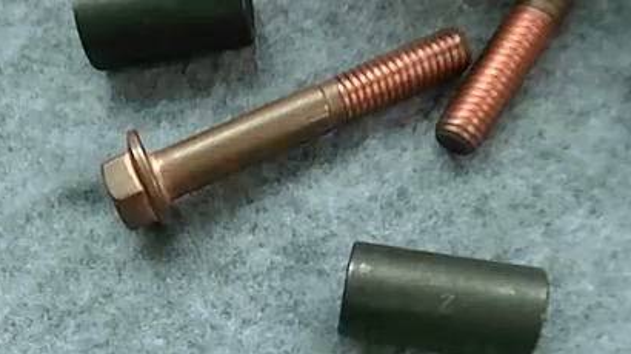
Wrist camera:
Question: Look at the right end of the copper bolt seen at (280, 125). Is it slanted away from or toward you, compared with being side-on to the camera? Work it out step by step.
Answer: Ends: right (467, 42); left (112, 199)
Axis, left to right (right, down, forward): x=0.90, y=-0.37, z=0.22
Result: away

